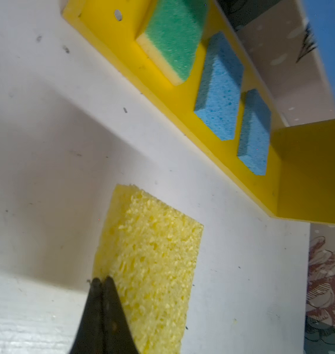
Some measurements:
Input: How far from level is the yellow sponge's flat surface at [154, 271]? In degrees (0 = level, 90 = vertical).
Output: 2 degrees
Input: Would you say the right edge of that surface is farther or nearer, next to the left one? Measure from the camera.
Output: farther
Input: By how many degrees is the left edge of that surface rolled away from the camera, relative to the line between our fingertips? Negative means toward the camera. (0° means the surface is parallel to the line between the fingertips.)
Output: -31
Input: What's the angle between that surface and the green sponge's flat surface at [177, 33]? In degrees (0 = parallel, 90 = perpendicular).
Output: 2 degrees
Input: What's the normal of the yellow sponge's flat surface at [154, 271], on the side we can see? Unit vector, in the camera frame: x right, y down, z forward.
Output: x=0.77, y=-0.06, z=-0.64
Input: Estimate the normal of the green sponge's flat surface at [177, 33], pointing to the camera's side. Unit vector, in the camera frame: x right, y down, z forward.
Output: x=0.78, y=-0.03, z=-0.63
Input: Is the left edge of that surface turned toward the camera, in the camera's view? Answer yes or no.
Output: yes
